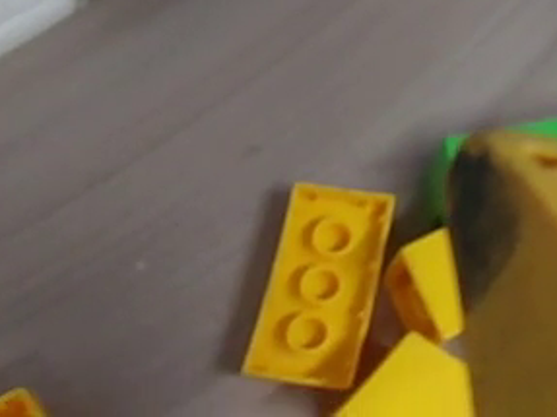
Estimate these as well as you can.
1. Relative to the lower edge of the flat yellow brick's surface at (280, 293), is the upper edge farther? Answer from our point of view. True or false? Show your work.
Normal (right, down, forward): [-0.01, -0.37, -0.93]
Result: True
